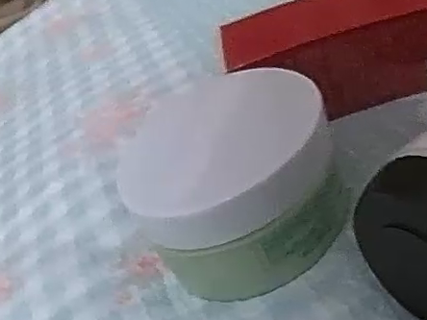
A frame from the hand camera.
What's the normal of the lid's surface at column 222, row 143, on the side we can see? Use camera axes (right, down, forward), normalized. (-0.36, -0.72, -0.59)
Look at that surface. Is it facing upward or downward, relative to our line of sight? upward
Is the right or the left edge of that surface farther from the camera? the left edge
